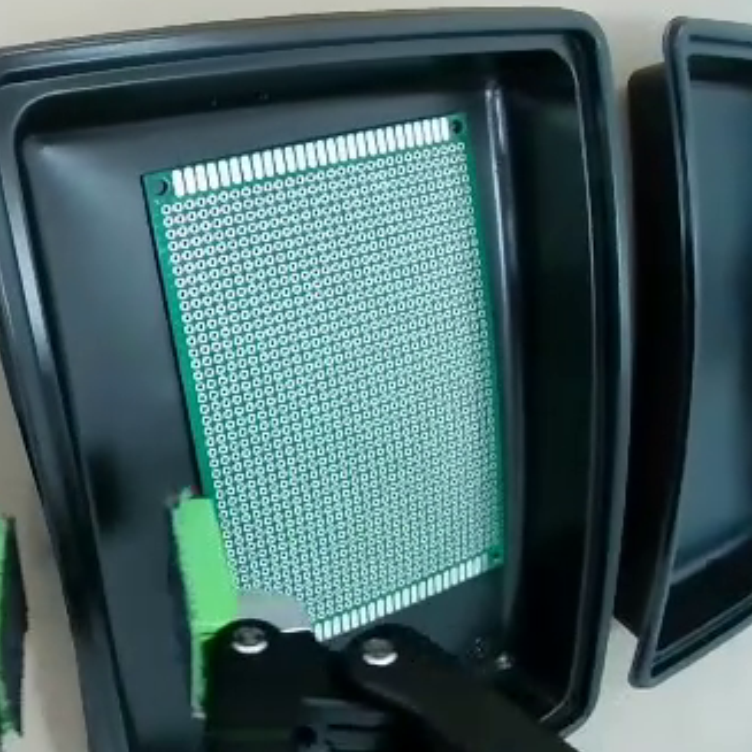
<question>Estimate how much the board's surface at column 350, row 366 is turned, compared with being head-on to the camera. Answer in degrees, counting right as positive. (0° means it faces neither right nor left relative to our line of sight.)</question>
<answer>30</answer>
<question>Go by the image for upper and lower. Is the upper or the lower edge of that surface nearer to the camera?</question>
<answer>the upper edge</answer>
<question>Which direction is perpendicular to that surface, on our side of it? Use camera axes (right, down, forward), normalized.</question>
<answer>[0.52, 0.21, -0.83]</answer>
